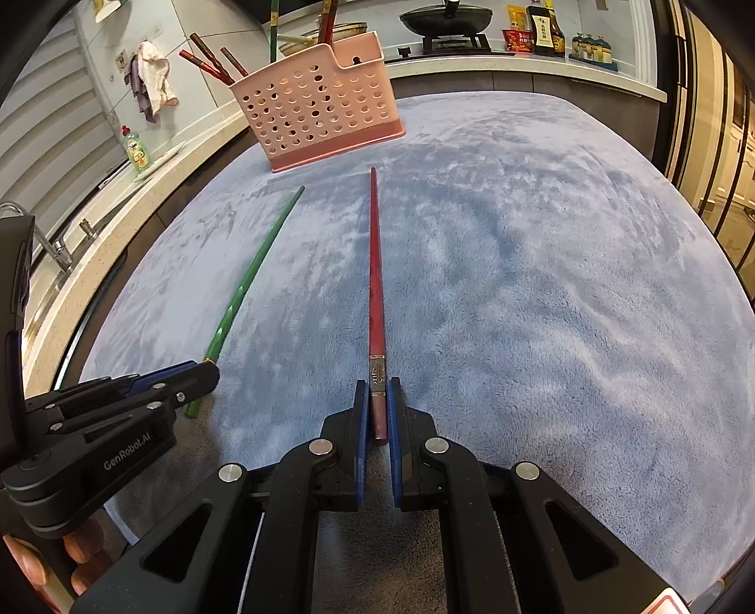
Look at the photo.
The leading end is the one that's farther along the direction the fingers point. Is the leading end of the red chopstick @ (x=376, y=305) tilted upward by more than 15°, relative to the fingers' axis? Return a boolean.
true
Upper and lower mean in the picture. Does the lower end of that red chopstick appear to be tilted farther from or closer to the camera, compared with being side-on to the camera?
closer
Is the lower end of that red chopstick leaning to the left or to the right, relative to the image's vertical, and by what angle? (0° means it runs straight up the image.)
right by 1°
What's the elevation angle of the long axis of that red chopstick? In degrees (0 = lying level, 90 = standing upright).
1°
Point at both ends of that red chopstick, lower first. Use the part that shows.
(x=379, y=444) and (x=373, y=167)
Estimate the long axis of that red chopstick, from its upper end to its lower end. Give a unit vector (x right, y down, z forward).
(0.02, 0.76, -0.64)
